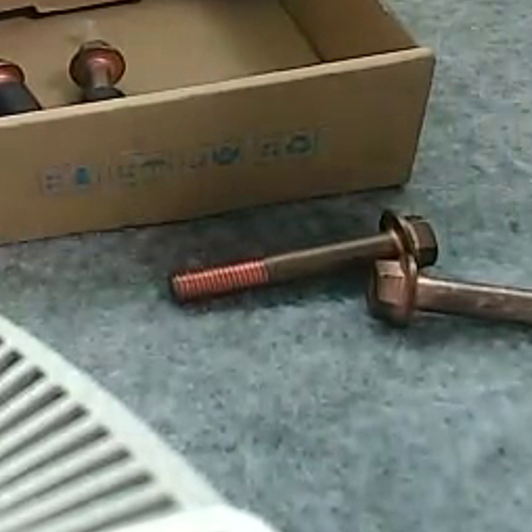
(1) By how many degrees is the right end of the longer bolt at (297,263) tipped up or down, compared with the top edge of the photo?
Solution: 13 degrees up
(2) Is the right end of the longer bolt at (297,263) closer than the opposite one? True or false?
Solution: false
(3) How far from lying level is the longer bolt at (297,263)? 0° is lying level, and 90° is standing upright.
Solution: 6 degrees
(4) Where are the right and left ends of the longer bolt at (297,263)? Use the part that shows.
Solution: (433,231) and (172,293)
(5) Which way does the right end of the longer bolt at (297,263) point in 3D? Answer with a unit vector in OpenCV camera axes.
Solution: [0.94, -0.26, 0.22]
